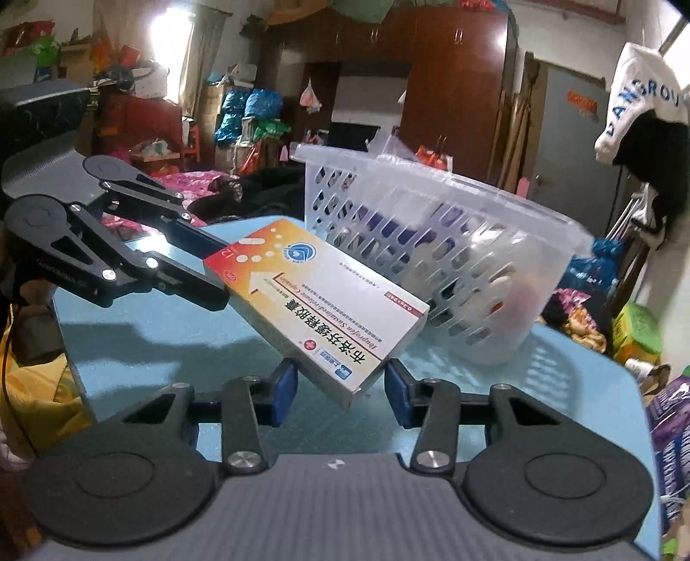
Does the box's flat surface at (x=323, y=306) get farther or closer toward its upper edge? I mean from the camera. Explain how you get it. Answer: Normal (right, down, forward): [0.05, -0.68, -0.73]
Result: farther
